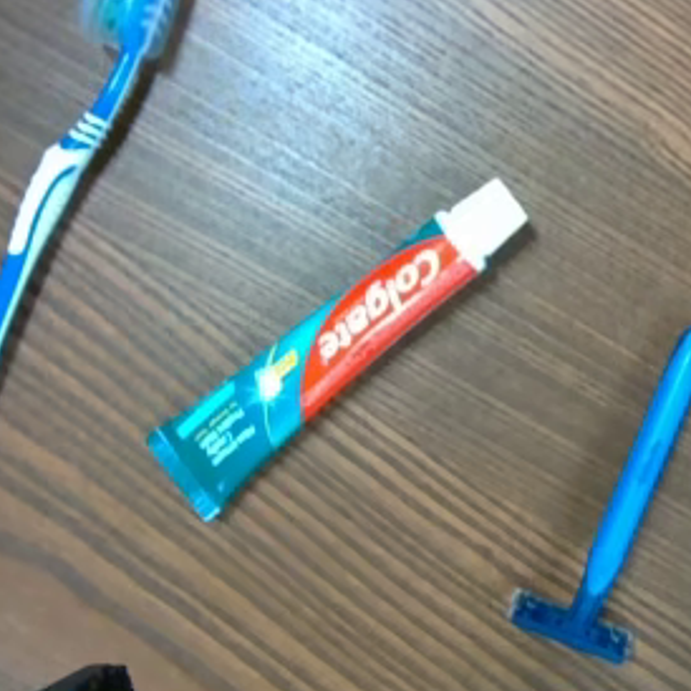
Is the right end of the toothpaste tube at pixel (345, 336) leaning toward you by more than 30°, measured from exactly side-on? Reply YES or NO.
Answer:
NO
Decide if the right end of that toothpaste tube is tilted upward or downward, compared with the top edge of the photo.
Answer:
Up
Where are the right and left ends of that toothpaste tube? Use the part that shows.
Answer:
(512, 196) and (169, 483)
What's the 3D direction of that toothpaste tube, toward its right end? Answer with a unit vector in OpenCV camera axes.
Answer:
(0.73, -0.62, -0.29)
